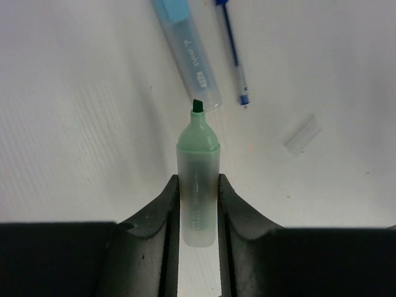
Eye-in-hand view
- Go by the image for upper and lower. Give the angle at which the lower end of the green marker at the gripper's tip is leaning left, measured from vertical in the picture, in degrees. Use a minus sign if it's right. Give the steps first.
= Ends: lower 198,247; upper 198,99
Result: 0
